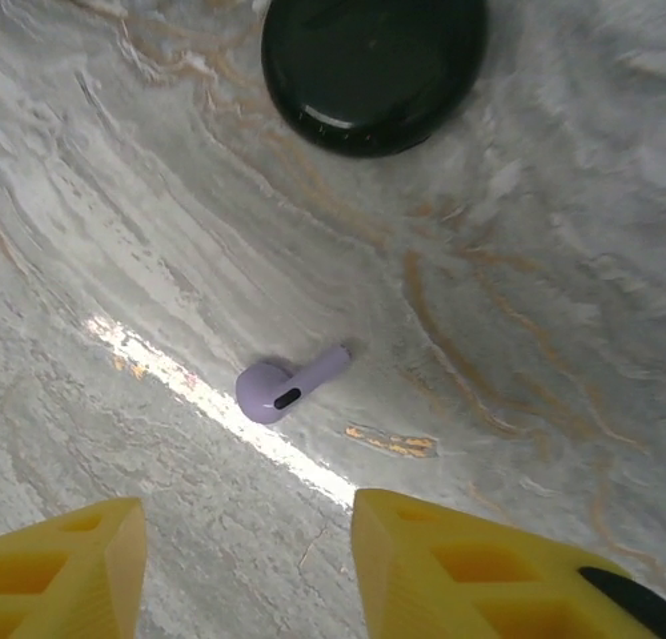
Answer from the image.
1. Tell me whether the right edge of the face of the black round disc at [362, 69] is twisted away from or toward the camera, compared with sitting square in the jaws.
Toward.
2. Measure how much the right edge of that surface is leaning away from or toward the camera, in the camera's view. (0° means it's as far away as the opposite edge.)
4 deg toward.
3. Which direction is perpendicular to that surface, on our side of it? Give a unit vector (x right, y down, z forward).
[-0.11, 0.20, -0.97]
